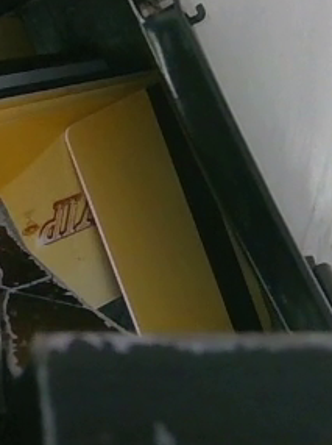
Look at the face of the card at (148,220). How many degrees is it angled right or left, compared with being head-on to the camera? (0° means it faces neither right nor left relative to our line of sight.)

Right by 46 degrees

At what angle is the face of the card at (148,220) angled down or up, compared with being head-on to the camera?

Up by 7 degrees

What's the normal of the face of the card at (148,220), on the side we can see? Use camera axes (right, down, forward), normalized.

x=0.73, y=-0.09, z=-0.68

